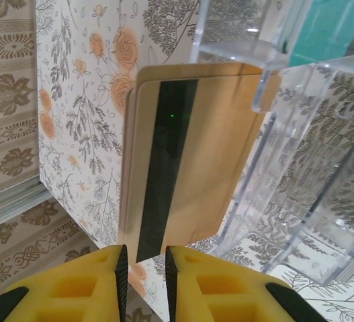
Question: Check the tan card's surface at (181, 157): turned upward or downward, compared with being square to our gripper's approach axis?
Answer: Down

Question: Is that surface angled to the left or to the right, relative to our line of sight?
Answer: Right

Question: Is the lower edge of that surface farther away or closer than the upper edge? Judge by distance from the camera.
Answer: Farther away

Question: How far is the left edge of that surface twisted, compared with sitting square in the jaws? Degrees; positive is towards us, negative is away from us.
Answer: 23

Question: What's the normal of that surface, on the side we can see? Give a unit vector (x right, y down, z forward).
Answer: [0.49, 0.57, -0.66]

